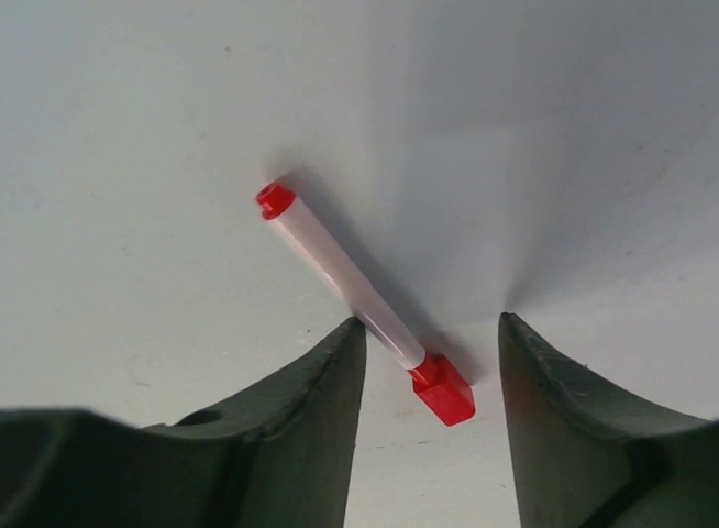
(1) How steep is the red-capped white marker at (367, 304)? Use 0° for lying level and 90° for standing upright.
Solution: 5°
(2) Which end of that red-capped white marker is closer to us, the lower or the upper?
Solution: Upper
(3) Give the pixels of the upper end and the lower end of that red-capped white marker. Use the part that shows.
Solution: (264, 188) and (469, 418)
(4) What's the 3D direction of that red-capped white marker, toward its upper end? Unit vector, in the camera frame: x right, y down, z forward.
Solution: (-0.59, -0.70, -0.41)
